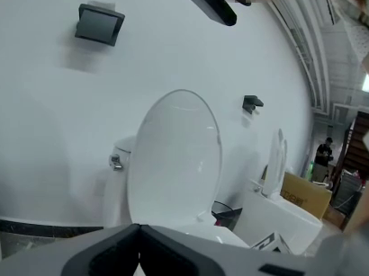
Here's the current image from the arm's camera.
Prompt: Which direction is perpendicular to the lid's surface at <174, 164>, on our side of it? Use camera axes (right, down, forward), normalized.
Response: [0.65, -0.02, -0.76]

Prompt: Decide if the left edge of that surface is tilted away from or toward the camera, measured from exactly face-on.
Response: toward the camera

